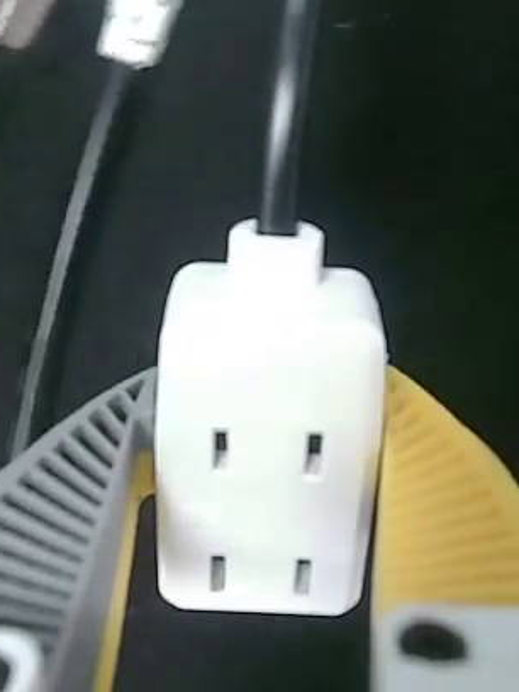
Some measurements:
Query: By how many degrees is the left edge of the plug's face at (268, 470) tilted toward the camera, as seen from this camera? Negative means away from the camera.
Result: 4
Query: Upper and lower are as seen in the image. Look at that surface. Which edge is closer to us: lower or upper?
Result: Upper
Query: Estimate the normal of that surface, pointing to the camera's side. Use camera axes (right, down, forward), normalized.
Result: (0.05, 0.39, -0.92)
